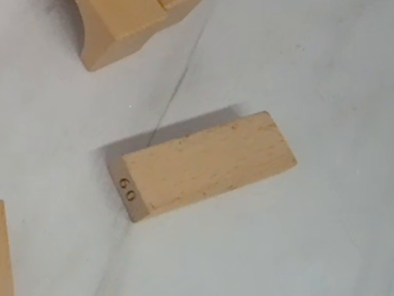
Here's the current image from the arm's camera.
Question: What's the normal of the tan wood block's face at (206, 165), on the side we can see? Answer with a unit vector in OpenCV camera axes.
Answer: (0.49, -0.37, -0.79)

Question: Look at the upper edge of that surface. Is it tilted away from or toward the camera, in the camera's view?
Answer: away from the camera

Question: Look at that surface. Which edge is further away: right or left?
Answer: the right edge

